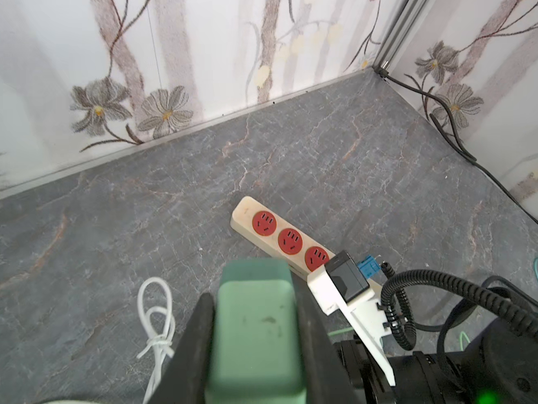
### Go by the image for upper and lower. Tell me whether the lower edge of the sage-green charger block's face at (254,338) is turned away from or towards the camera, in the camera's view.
Towards the camera

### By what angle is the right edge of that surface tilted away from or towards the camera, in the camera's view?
Towards the camera by 4 deg

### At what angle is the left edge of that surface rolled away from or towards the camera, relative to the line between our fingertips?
Away from the camera by 3 deg

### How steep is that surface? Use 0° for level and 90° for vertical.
28 deg

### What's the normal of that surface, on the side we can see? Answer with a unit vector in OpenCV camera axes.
x=-0.03, y=-0.79, z=-0.61

